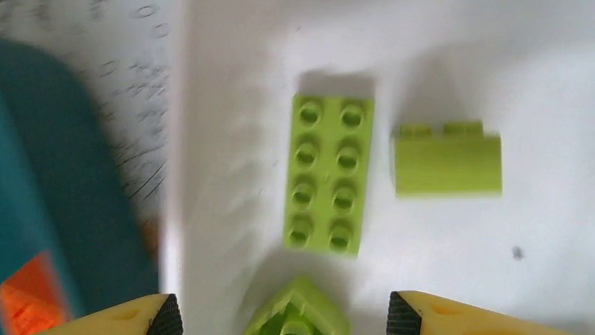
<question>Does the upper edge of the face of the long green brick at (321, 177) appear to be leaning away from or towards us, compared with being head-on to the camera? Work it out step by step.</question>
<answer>Normal (right, down, forward): [-0.13, 0.21, -0.97]
Result: Towards us</answer>
